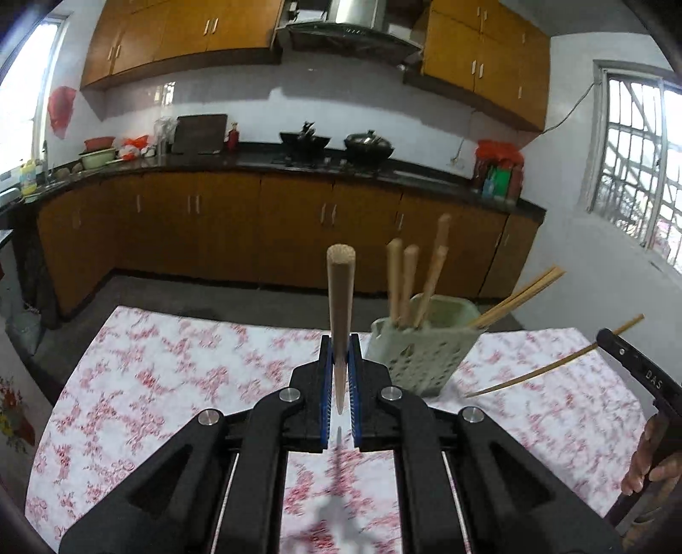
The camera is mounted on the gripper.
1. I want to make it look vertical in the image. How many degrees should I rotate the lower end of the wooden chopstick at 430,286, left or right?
Turn it right by 18 deg
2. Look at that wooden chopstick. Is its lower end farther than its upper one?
Yes
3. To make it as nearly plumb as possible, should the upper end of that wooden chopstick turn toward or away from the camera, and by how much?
Turn it away from the camera by 24 deg
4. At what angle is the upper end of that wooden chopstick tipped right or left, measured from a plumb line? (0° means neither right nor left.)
Left by 2 deg
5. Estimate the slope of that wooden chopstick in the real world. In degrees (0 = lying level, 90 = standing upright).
66 deg
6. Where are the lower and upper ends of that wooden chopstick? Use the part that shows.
416,327 and 442,245
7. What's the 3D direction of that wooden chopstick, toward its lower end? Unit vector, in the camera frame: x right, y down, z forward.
x=0.05, y=0.66, z=0.75
